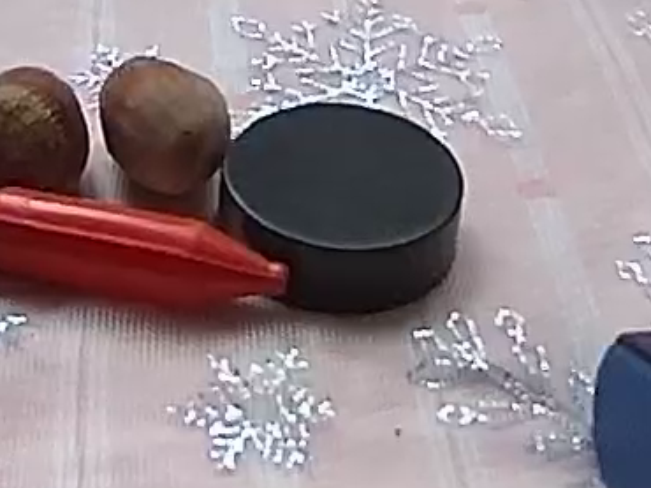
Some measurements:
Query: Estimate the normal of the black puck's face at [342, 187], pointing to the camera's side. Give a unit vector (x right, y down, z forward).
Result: [0.09, -0.75, -0.66]
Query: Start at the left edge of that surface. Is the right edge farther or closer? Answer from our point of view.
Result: Farther
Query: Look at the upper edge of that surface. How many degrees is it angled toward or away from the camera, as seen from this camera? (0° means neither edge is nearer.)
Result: 51 degrees away
